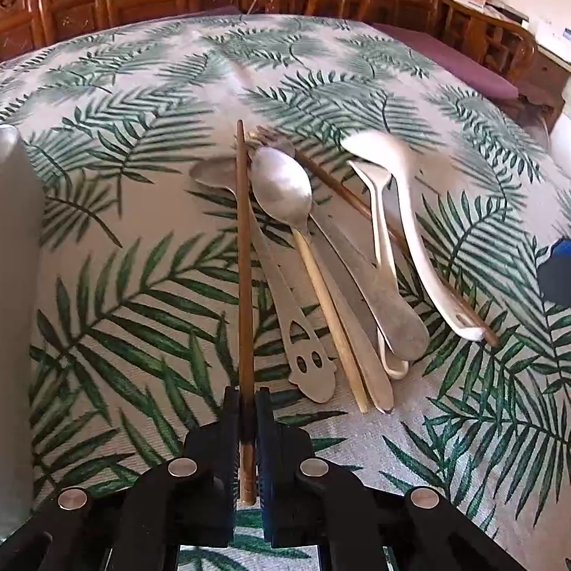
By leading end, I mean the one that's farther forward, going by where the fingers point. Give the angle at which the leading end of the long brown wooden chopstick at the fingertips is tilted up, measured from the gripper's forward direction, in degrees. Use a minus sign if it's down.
41
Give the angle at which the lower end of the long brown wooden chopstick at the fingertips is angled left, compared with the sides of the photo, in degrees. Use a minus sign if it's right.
-1
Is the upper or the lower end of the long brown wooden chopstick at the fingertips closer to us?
lower
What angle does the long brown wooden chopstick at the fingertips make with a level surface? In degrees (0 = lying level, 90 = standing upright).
3°
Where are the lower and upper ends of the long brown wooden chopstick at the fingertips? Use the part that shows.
[249, 505] and [242, 120]
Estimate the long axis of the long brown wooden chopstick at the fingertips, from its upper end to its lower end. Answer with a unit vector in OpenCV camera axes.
[0.08, 0.79, -0.61]
